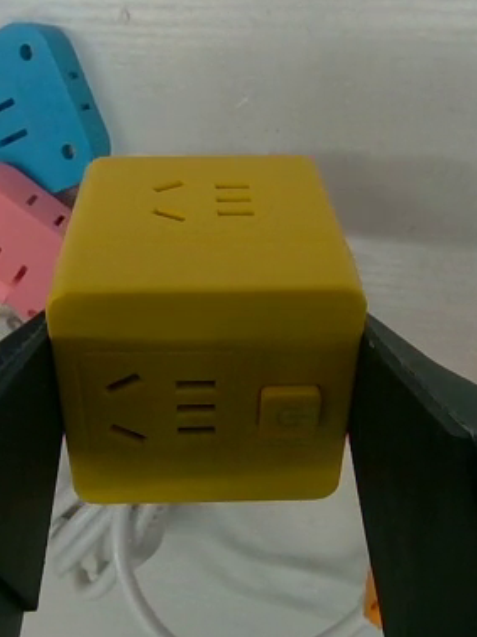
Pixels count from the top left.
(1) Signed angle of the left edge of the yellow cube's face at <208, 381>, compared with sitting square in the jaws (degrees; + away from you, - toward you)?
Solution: -1
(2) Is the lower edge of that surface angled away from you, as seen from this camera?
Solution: yes
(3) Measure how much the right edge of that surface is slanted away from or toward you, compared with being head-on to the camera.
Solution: away from me by 1 degree
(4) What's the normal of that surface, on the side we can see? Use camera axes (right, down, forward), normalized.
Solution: x=0.05, y=0.53, z=-0.85
